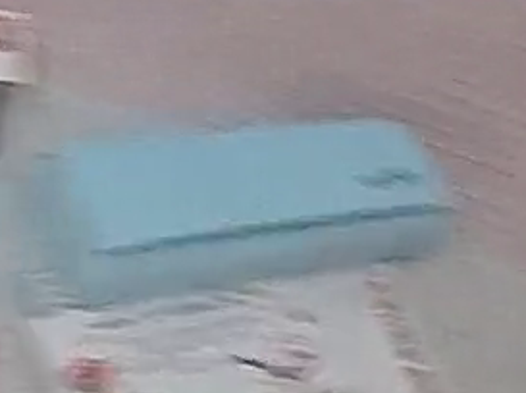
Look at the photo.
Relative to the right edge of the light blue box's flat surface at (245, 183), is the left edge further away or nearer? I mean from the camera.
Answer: nearer
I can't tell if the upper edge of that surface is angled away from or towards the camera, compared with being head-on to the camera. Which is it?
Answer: away
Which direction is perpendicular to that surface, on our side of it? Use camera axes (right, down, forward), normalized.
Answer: (0.35, -0.64, -0.68)
